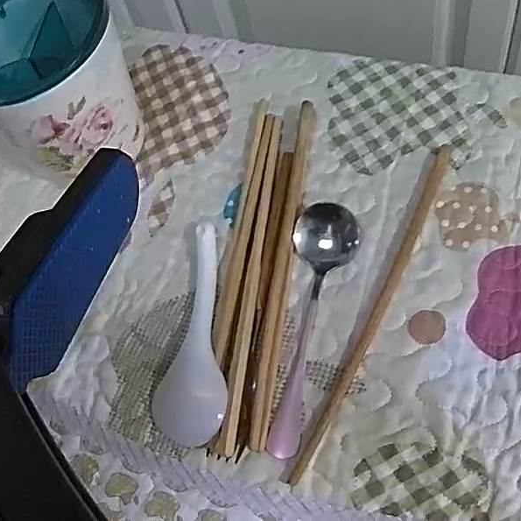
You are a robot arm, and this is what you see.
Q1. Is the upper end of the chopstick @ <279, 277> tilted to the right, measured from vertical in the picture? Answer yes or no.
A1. yes

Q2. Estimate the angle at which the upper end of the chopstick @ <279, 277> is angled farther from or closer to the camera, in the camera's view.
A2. farther by 19°

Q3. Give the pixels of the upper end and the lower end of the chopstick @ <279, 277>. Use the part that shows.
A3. <306, 101> and <256, 450>

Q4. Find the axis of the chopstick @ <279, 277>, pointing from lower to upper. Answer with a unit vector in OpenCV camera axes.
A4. (0.16, -0.93, 0.32)

